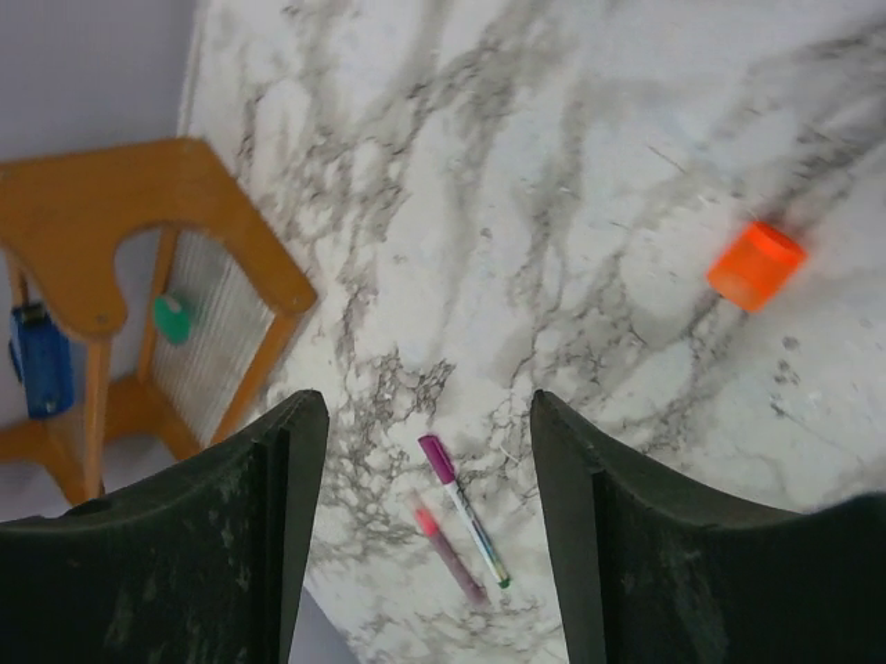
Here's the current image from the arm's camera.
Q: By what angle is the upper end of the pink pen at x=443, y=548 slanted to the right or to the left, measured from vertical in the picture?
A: 33 deg left
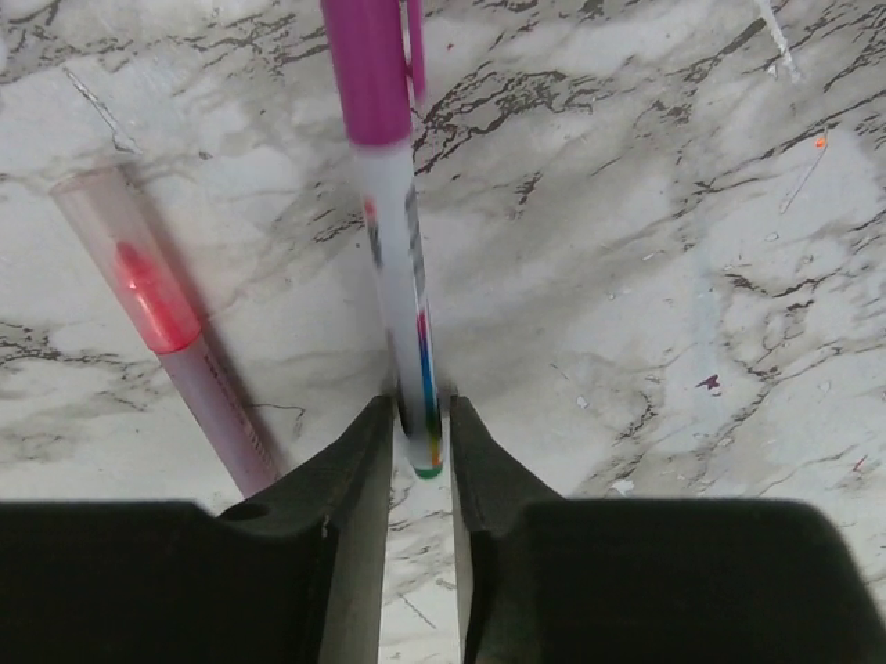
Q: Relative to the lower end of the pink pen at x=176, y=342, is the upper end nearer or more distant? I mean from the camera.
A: Nearer
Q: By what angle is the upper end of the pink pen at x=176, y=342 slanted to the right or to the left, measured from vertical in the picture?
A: 30 deg left
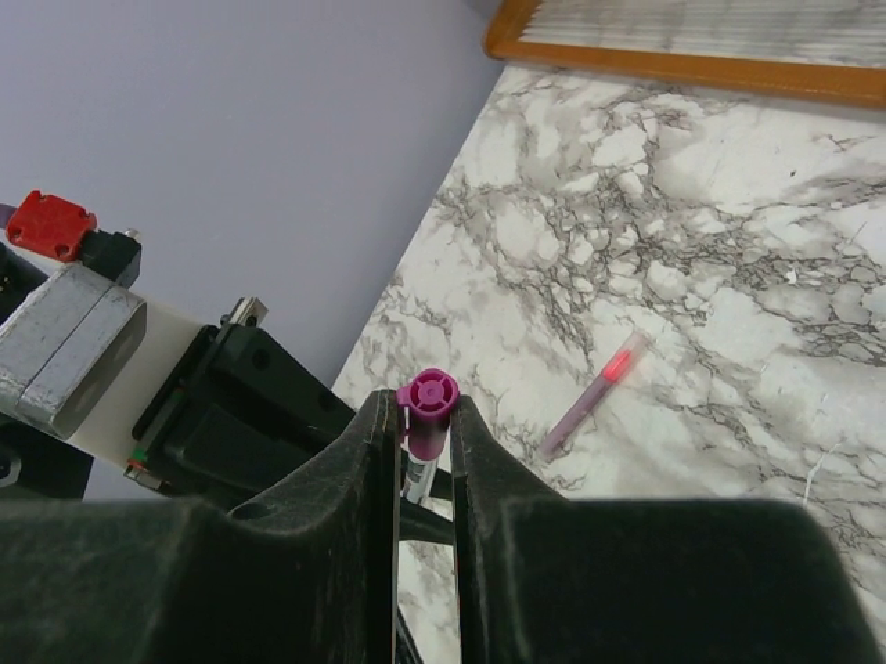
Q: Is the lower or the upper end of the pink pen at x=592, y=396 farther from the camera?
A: Lower
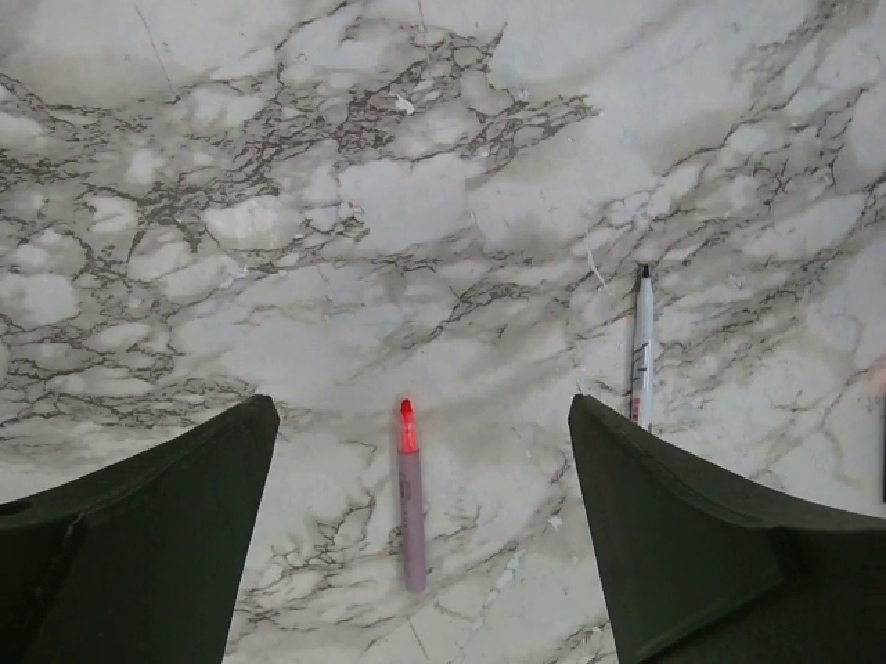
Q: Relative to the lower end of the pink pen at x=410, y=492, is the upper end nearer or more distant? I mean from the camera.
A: Nearer
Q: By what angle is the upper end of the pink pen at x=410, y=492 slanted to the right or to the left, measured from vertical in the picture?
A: 4 deg left
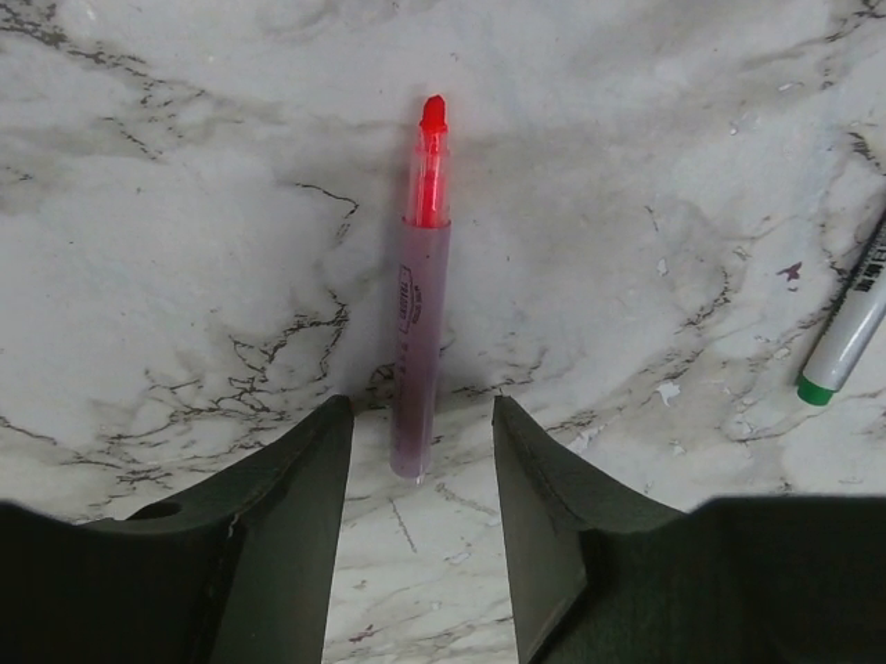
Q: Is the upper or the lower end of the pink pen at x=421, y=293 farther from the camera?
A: Lower
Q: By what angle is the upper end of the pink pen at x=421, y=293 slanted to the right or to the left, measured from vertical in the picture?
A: 3 deg right
